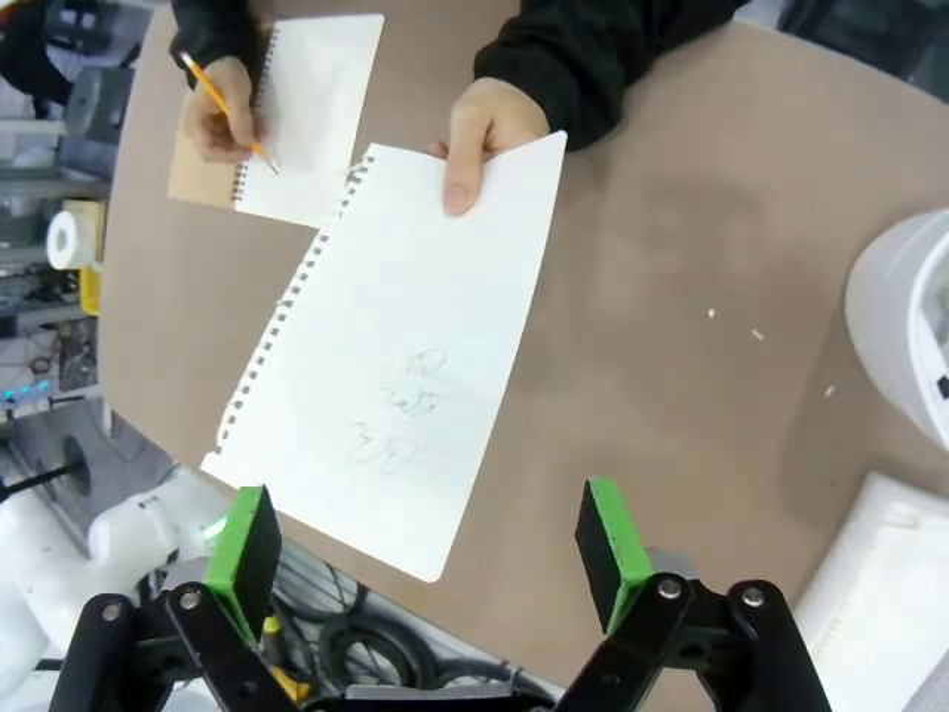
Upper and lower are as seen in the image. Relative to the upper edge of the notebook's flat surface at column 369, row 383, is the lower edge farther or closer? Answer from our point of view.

closer

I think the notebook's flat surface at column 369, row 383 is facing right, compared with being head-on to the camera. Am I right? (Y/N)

N

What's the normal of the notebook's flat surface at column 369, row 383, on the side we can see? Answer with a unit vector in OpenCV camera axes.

x=-0.20, y=-0.43, z=-0.88

